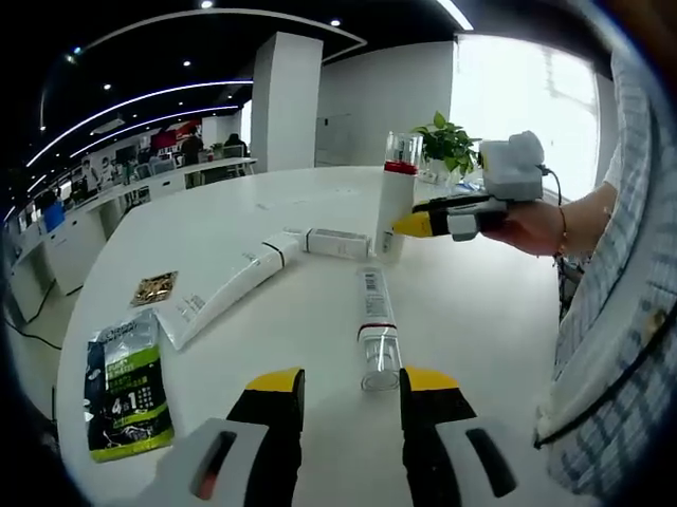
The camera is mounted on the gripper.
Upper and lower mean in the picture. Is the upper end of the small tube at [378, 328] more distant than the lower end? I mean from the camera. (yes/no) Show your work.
Ends: upper [372, 267]; lower [383, 390]
Axis, lower to upper (right, down, forward): (0.05, -0.55, 0.83)
Result: yes
